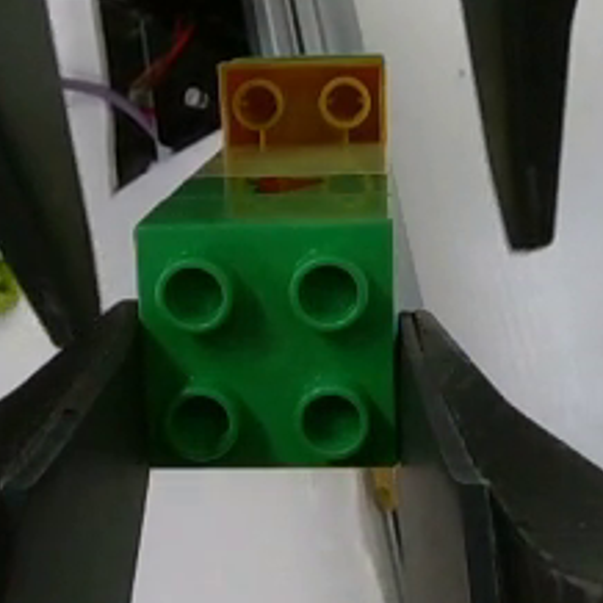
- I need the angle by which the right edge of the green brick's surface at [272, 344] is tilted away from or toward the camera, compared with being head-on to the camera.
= Toward the camera by 7°
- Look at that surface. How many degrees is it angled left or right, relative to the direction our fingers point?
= Left by 5°
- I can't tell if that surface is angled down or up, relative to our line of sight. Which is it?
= Down
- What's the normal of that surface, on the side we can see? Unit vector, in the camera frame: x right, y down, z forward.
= [-0.09, 0.20, -0.97]
